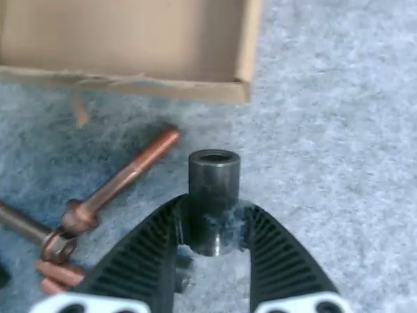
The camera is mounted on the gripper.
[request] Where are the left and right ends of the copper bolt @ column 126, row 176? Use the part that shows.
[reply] column 66, row 229 and column 178, row 130
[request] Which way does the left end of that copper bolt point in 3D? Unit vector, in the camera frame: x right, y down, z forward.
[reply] x=-0.74, y=0.67, z=0.01
